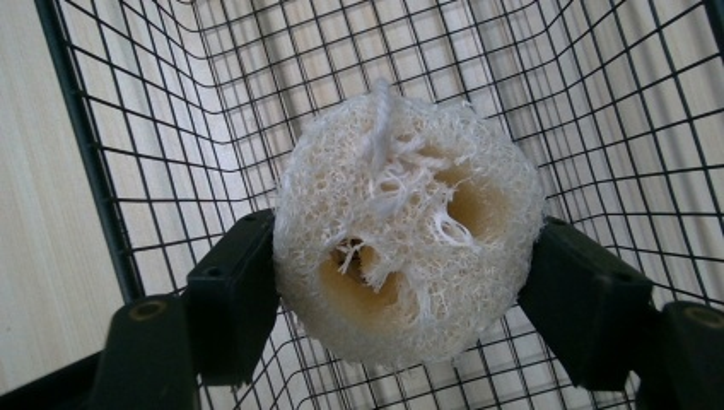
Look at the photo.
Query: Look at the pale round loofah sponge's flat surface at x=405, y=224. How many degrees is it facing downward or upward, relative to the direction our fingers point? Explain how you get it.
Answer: Normal (right, down, forward): x=0.08, y=0.16, z=-0.98
Fingers: x=-0.01, y=-0.31, z=0.95
Result: Up by 9 degrees
